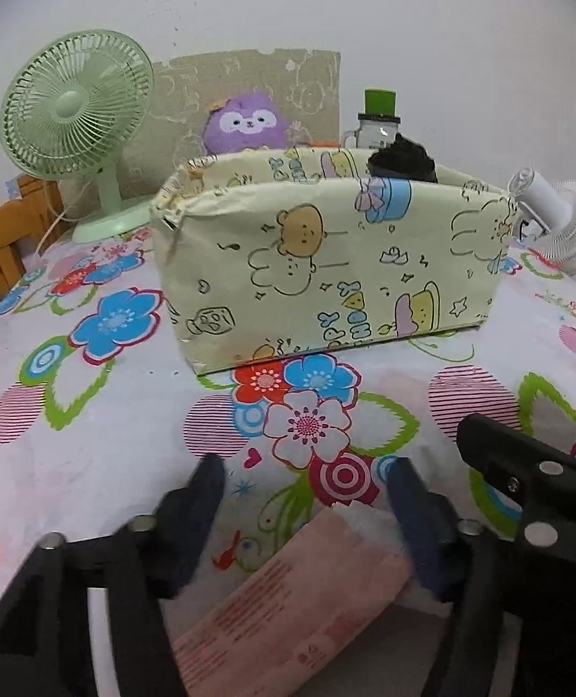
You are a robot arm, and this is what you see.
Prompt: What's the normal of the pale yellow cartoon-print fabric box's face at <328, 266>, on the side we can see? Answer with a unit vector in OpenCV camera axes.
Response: (0.23, 0.65, -0.73)

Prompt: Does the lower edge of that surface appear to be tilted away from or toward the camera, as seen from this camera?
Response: away

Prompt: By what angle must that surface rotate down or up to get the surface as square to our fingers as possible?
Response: turn it up by 31°

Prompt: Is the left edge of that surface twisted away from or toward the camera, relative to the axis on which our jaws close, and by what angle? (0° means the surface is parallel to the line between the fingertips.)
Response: toward by 15°

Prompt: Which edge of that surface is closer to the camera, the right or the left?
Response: left

